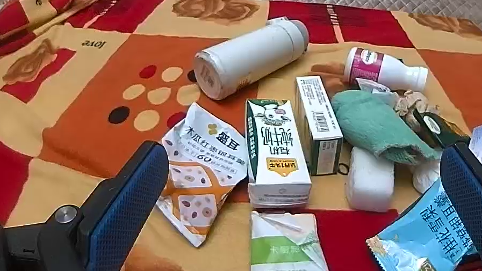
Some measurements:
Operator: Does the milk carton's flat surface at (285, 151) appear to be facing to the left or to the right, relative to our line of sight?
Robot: to the right
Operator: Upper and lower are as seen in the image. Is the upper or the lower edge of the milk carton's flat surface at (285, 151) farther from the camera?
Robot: the upper edge
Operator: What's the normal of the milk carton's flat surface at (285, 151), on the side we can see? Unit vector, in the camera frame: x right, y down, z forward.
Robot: (0.08, -0.74, -0.67)
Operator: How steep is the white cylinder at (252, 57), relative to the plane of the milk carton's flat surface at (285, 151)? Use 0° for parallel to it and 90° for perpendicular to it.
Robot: 7 degrees
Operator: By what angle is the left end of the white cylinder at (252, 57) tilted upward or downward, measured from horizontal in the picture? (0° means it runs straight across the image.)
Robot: 27 degrees downward
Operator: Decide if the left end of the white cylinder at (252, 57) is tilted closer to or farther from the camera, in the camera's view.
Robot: closer to the camera
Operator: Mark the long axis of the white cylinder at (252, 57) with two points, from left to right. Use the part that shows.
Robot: (198, 85) and (307, 30)
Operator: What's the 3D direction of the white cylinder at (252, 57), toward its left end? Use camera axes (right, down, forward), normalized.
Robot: (-0.74, 0.50, -0.46)
